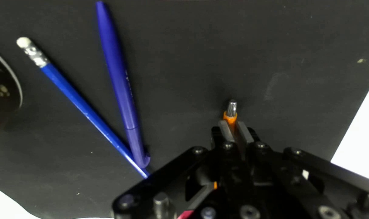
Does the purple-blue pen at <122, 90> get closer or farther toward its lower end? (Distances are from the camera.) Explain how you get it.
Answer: Ends: lower <141, 168>; upper <100, 1>
Axis, upper to lower (right, down, forward): x=0.03, y=0.80, z=0.60
Result: Farther.
